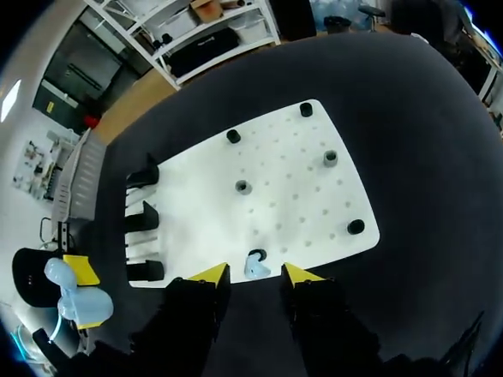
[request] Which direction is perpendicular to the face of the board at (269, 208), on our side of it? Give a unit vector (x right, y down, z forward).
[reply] x=-0.34, y=-0.32, z=-0.88
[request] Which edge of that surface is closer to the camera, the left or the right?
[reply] right
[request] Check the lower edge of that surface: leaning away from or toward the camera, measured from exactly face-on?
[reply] toward
